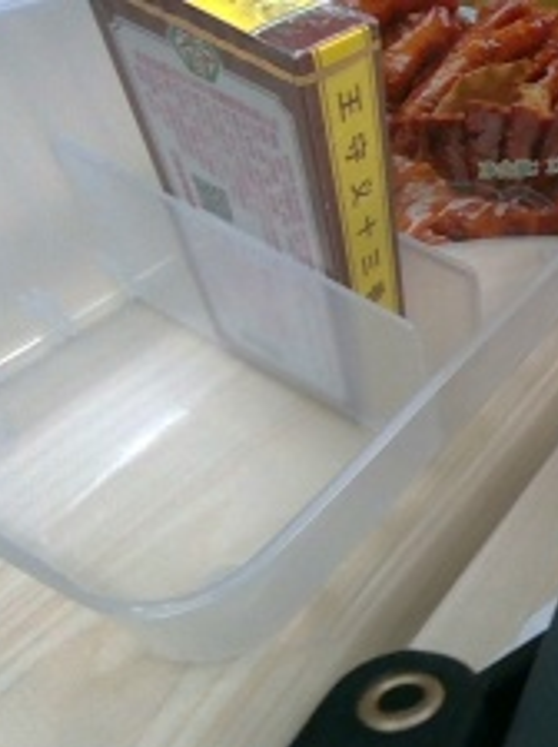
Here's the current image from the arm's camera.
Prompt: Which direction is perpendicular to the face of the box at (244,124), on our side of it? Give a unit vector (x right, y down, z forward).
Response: [-0.66, 0.66, -0.36]

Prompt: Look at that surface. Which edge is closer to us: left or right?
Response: the right edge

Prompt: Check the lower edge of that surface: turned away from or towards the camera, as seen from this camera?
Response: away from the camera

